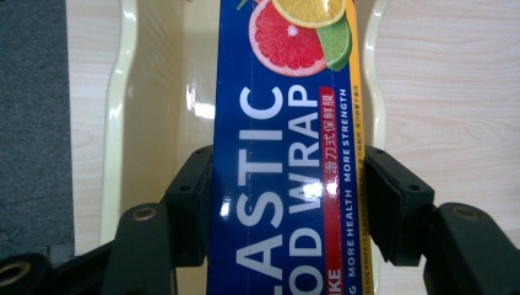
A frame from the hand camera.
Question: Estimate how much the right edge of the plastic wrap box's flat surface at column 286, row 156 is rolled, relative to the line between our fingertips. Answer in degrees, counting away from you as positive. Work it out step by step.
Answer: Normal (right, down, forward): x=0.02, y=-0.20, z=-0.98
Line between the fingertips: x=1.00, y=0.00, z=0.00
Result: 1

